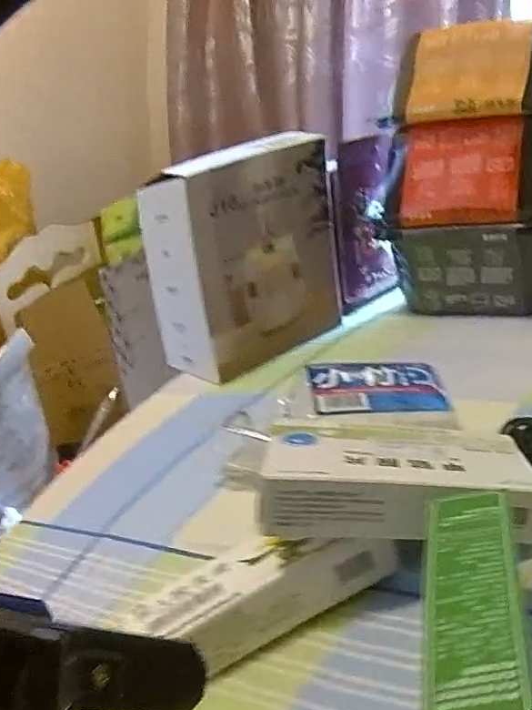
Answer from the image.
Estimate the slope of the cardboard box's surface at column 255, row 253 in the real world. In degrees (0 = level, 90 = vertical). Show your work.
Normal (right, down, forward): x=0.48, y=0.16, z=-0.86
Up: x=-0.26, y=-0.92, z=-0.29
Result: 89°

